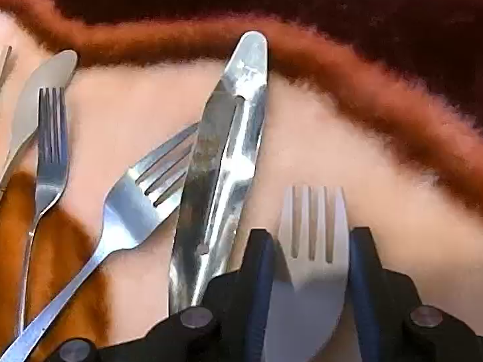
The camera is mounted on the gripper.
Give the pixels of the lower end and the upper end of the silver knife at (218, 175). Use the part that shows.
(184, 318) and (260, 33)
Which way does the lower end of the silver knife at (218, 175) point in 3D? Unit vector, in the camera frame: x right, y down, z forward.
x=-0.25, y=0.96, z=-0.16
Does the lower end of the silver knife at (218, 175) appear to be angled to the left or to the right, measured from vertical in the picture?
left
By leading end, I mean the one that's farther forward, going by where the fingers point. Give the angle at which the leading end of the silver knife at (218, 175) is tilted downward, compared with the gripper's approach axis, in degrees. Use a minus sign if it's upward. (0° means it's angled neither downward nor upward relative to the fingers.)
-58
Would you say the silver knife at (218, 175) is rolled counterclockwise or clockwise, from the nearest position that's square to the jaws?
CW
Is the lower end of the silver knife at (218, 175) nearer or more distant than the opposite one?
nearer
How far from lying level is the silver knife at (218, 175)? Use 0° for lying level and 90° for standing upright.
1°
